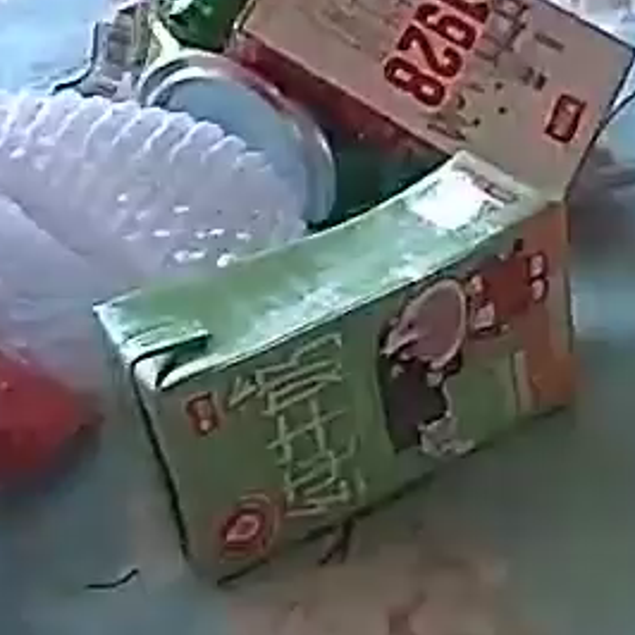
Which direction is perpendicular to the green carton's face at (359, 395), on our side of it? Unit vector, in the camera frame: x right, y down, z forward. (0.47, 0.39, -0.79)
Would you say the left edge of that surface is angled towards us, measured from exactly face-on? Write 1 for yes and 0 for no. 1
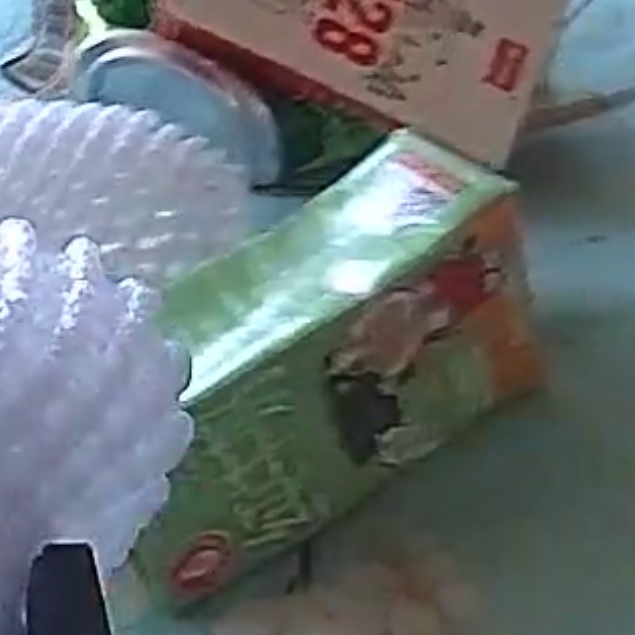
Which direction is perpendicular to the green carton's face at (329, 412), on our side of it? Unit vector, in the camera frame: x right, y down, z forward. (0.53, 0.49, -0.70)
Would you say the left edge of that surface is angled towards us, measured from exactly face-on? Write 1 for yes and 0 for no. 1
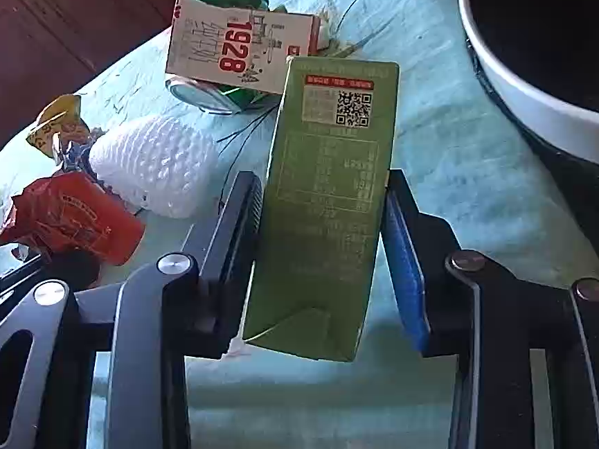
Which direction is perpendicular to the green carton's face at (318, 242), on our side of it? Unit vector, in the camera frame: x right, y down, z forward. (-0.16, -0.01, -0.99)
